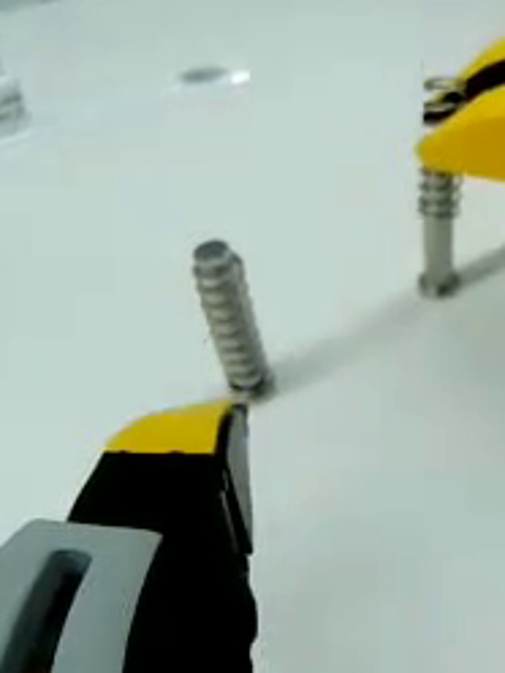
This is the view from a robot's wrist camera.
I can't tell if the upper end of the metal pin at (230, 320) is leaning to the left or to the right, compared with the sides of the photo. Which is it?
To the left.

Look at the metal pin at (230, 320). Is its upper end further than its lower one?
No.

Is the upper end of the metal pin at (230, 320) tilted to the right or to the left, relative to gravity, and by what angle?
1° to the right.

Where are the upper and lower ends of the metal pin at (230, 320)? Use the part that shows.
(210, 241) and (255, 397)

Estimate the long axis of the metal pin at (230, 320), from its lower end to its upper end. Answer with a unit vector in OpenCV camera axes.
x=-0.18, y=-0.71, z=-0.68

